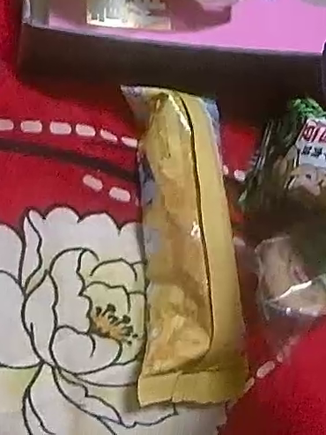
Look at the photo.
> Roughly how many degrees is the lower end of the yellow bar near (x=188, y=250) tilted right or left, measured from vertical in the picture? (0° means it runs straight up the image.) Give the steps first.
Ends: lower (x=200, y=410); upper (x=176, y=85)
Result: 4 degrees right
